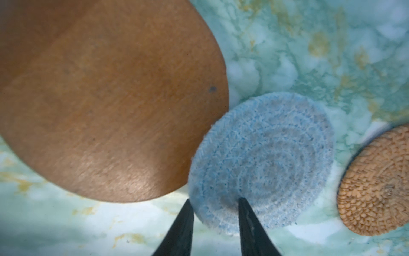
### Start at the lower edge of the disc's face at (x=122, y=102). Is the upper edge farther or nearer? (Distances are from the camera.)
nearer

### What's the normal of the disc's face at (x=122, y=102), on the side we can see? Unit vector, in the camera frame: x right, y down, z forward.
(0.10, 0.27, -0.96)

